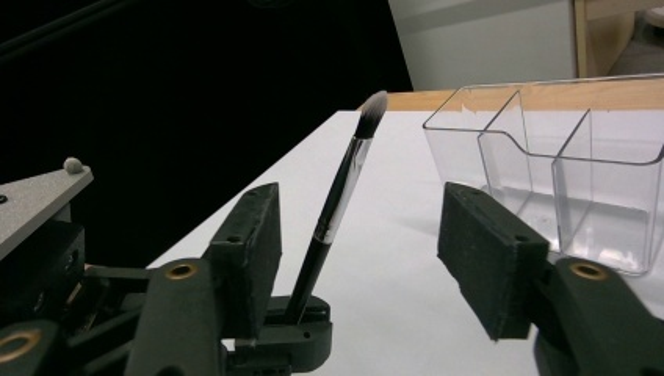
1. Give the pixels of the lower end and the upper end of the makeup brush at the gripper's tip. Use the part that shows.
column 288, row 324 and column 381, row 90
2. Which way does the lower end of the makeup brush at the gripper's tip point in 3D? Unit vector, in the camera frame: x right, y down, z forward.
x=-0.30, y=0.80, z=0.53
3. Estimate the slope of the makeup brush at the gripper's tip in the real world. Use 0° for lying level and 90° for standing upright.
48 deg
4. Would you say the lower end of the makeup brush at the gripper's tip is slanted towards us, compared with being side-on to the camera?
No
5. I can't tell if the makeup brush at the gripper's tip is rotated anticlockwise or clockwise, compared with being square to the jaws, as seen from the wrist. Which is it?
Clockwise
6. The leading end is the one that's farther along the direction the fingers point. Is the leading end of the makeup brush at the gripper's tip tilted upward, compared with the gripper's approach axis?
No
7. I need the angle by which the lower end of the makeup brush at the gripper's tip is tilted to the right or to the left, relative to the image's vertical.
22 deg left
